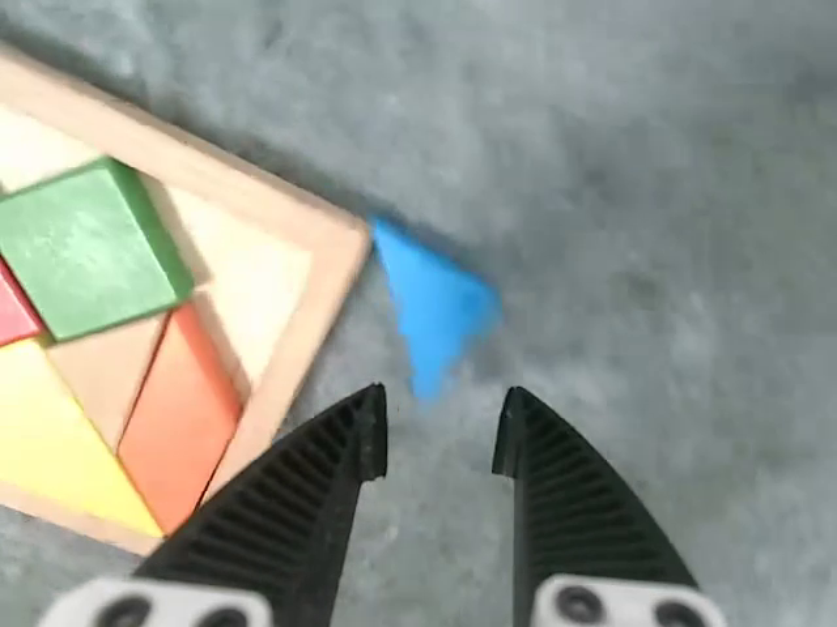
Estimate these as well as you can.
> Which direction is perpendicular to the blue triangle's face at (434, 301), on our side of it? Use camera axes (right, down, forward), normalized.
(0.00, 0.38, -0.93)
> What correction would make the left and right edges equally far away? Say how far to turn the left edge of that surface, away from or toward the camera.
turn it away from the camera by 2°
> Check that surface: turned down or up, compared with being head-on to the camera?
down
